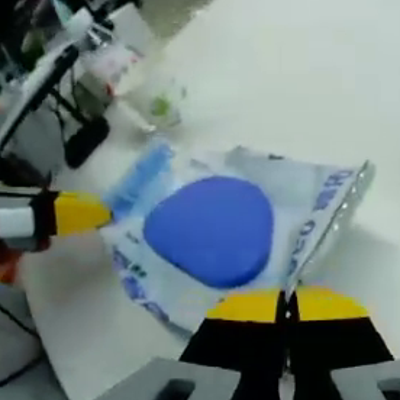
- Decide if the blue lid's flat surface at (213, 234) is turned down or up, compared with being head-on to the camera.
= up
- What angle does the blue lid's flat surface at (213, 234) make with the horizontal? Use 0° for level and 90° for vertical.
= 3°
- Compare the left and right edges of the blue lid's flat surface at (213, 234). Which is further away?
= left
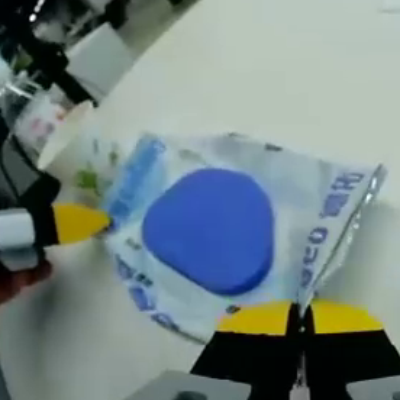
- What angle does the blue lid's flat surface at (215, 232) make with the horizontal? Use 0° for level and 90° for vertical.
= 3°
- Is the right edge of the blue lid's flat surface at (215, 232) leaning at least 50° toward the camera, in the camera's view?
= no
